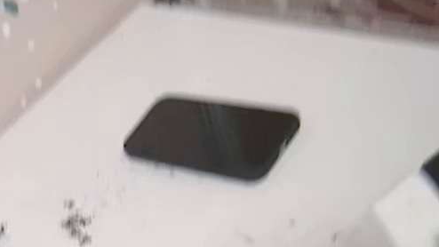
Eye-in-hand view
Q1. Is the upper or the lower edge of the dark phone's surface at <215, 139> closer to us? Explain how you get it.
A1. Normal (right, down, forward): x=-0.28, y=-0.74, z=-0.61
Result: Lower

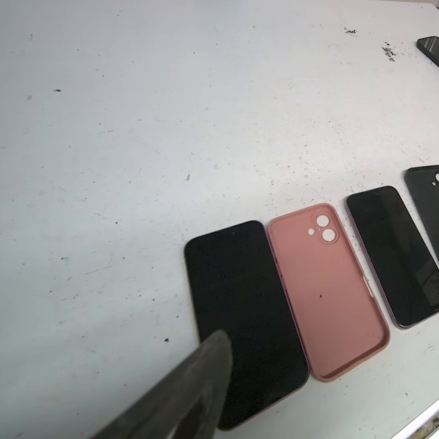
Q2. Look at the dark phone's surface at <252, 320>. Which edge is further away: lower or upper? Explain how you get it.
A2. Normal (right, down, forward): x=-0.14, y=-0.49, z=-0.86
Result: Upper

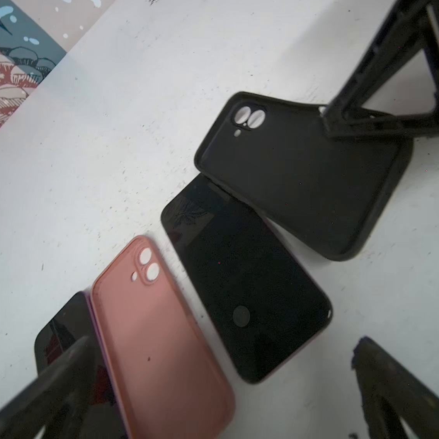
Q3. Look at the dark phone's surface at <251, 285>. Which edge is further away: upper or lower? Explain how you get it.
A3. Normal (right, down, forward): x=-0.45, y=-0.34, z=-0.83
Result: Upper

